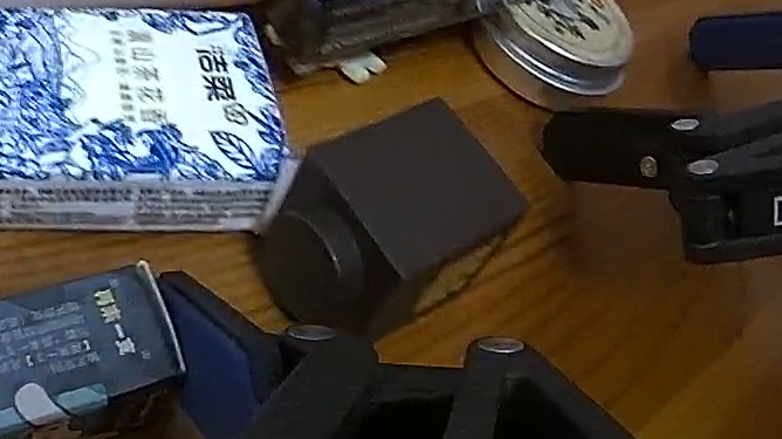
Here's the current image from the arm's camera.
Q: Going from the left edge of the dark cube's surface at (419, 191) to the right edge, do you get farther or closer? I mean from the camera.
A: Farther.
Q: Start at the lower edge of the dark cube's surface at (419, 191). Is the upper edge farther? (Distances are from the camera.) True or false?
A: True.
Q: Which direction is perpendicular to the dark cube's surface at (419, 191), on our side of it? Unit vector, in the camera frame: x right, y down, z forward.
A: x=0.43, y=-0.54, z=-0.73
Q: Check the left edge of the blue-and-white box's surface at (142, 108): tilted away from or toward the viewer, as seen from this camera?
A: Toward.
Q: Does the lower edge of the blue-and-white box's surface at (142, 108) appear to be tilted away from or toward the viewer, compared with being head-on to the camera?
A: Toward.
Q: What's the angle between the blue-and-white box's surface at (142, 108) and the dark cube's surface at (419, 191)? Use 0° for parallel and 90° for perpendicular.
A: 2°.
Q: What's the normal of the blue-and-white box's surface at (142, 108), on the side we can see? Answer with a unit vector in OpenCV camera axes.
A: x=0.40, y=-0.54, z=-0.74
